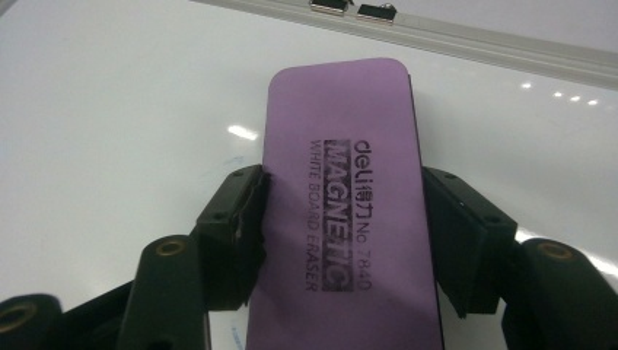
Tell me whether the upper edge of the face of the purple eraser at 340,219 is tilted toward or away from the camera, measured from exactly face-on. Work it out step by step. Normal (right, down, forward): (-0.16, -0.32, -0.93)
Result: away from the camera
